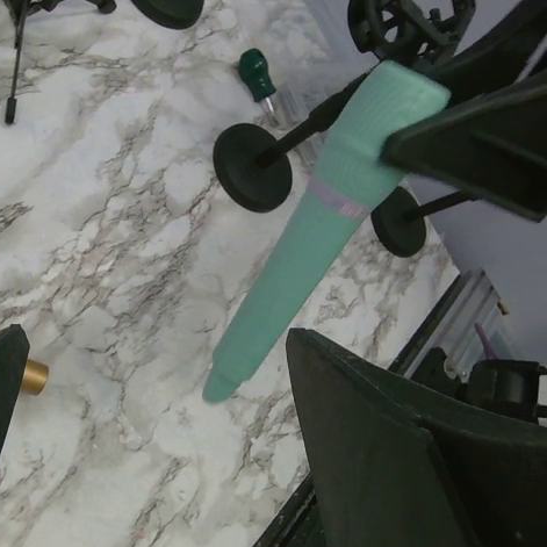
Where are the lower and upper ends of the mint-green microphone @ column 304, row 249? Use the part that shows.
column 212, row 404 and column 408, row 69
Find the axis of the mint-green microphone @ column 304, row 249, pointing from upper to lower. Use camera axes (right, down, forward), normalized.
x=-0.43, y=0.78, z=0.45
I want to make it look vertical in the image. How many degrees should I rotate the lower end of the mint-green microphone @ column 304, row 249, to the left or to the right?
turn it right by 30°
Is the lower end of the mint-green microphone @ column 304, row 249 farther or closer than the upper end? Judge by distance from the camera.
farther
